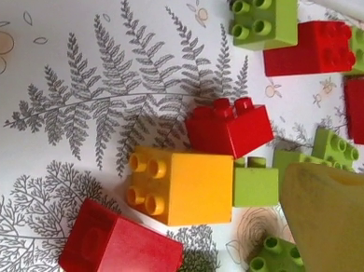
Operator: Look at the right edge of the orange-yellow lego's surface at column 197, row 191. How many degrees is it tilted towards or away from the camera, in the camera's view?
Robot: 40 deg away from the camera
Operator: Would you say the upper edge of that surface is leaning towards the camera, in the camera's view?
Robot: yes
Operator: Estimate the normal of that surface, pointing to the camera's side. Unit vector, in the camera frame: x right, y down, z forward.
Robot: [0.61, 0.07, -0.79]
